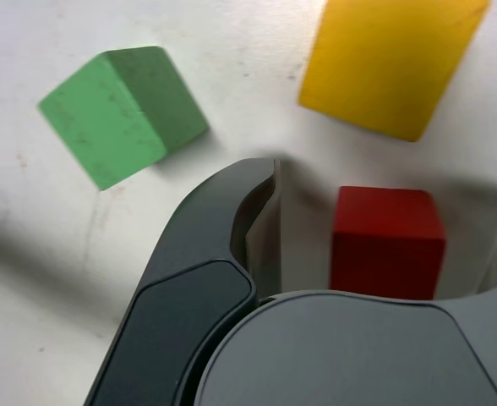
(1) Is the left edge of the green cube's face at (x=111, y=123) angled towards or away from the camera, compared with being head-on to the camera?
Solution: Away from the camera
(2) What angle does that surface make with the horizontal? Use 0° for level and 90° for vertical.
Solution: 2°
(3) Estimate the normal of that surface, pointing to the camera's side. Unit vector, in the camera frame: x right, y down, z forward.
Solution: x=-0.29, y=0.44, z=-0.85
